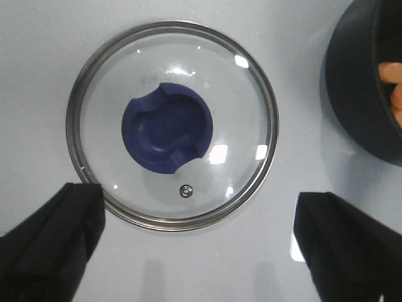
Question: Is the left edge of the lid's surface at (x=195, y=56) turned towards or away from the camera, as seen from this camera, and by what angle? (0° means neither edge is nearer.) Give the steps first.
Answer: Normal (right, down, forward): (-0.01, 0.07, -1.00)
Result: away by 2 degrees

